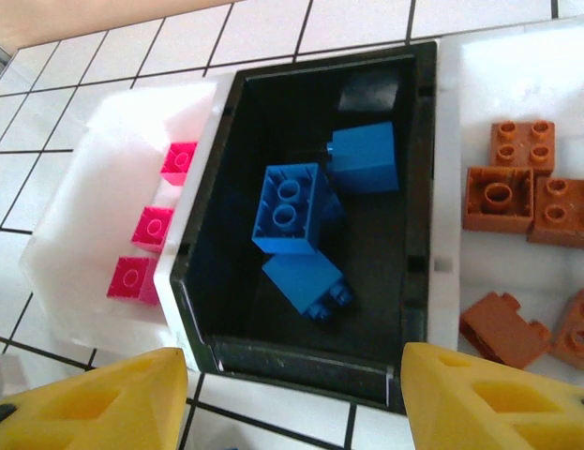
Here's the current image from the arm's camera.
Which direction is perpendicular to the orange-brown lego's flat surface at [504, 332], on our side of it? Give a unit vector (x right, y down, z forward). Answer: [-0.29, -0.43, -0.86]
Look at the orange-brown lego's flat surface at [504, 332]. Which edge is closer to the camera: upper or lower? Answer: Lower
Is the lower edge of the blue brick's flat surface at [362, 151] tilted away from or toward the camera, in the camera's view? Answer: Toward
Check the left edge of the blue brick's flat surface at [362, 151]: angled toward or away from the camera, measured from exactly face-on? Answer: Away
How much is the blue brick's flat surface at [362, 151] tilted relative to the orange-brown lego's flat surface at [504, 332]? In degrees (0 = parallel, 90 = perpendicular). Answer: 3 deg
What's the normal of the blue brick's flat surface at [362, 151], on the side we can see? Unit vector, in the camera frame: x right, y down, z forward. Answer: [-0.33, -0.40, -0.85]
